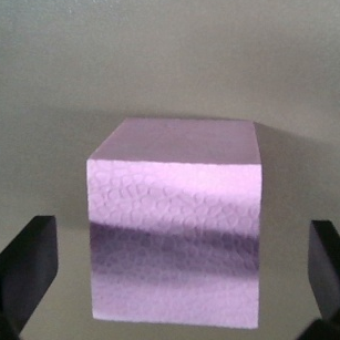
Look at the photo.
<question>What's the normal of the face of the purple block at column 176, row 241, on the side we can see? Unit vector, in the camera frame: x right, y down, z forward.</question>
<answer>[-0.14, 0.35, -0.93]</answer>
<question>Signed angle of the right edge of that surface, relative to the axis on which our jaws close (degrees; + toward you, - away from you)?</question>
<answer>3</answer>
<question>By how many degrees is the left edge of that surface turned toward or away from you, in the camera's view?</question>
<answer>8 degrees away from me</answer>
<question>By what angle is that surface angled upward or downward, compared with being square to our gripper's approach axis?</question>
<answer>3 degrees downward</answer>
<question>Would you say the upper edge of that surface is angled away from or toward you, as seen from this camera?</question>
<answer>toward me</answer>
